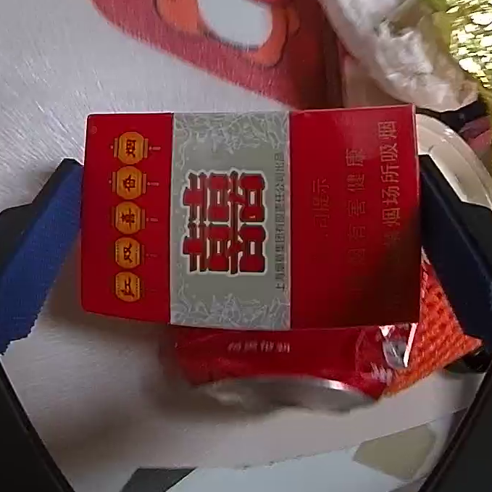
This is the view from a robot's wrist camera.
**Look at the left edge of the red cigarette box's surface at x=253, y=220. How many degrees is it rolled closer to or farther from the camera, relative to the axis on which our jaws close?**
7 degrees farther.

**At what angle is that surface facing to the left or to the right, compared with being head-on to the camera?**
5 degrees left.

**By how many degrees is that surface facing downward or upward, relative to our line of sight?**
2 degrees down.

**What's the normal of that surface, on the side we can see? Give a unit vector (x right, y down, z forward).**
x=-0.11, y=0.09, z=-0.99

